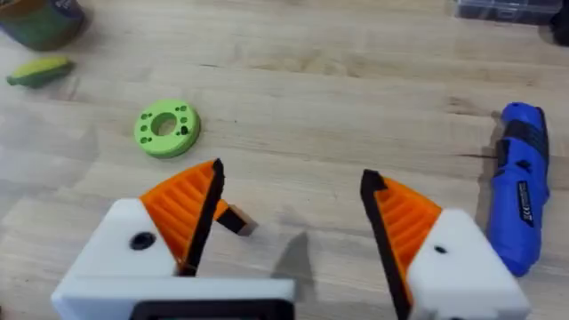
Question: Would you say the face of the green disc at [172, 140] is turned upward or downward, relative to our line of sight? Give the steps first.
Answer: Normal (right, down, forward): [-0.12, -0.38, -0.92]
Result: upward

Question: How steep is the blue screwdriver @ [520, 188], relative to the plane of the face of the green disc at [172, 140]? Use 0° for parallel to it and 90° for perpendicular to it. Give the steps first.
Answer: Ends: lower [513, 275]; upper [527, 102]
Axis, upper to lower (right, down, forward): [-0.34, 0.87, -0.35]
Other normal: [-0.12, -0.38, -0.92]
Result: 1 deg

